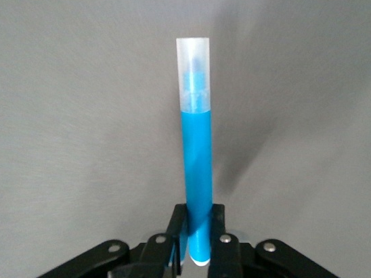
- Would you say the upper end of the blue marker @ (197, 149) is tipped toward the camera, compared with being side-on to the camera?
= Yes
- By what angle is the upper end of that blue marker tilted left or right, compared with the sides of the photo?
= 3 deg left
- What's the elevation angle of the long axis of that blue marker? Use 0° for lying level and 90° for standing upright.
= 1 deg
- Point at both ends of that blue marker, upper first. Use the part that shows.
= (192, 38) and (202, 265)
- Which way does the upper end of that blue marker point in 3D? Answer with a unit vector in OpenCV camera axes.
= [-0.06, -0.94, -0.34]
